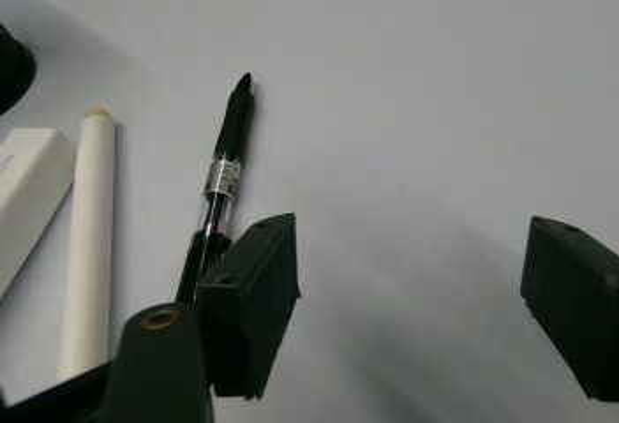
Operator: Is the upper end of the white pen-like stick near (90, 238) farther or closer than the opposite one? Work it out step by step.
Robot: Ends: upper (98, 108); lower (82, 375)
Axis, lower to upper (right, down, forward): x=-0.24, y=-0.80, z=0.55
Result: Farther.
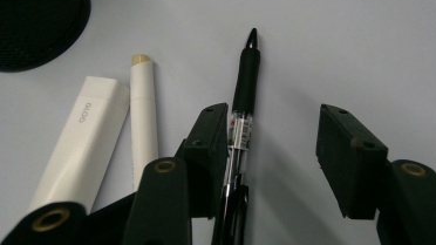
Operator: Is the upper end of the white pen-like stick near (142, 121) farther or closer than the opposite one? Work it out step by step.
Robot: Ends: upper (141, 54); lower (144, 189)
Axis, lower to upper (right, down, forward): x=-0.13, y=-0.94, z=0.30
Result: Farther.
